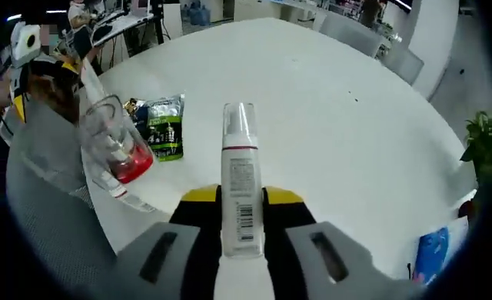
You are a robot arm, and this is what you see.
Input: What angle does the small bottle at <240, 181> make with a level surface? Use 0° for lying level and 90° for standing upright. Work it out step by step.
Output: Ends: upper <239, 103>; lower <242, 257>
Axis, lower to upper (right, down, forward): x=-0.03, y=-0.96, z=0.28
Up: x=0.05, y=-0.52, z=-0.85
Result: 15°.
